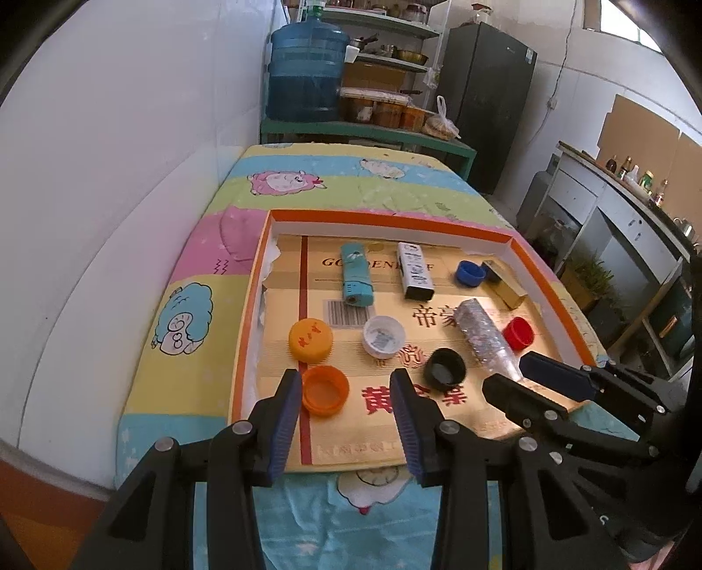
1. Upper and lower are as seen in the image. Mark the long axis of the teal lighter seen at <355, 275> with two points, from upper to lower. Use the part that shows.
<351, 242> and <360, 308>
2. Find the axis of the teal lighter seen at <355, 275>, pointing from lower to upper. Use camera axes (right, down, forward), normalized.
(-0.07, -0.62, 0.78)
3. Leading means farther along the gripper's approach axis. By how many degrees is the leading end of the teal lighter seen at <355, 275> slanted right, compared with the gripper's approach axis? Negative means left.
-3
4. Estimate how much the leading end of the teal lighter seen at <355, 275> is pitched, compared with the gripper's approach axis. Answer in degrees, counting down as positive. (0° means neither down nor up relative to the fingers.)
-28
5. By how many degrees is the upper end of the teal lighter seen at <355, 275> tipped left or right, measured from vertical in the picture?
Left by 8 degrees.
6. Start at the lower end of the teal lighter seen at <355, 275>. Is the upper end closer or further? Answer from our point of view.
Further.
